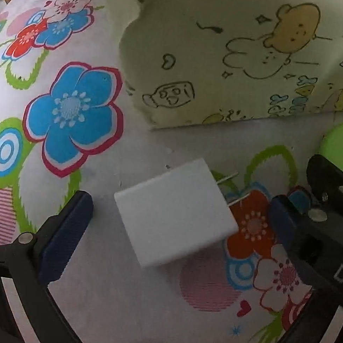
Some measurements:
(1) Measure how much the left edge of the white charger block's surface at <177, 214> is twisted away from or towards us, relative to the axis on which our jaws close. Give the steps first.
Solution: Normal (right, down, forward): (-0.07, -0.28, -0.96)
Line between the fingertips: (1.00, 0.01, -0.02)
Result: 3 deg away.
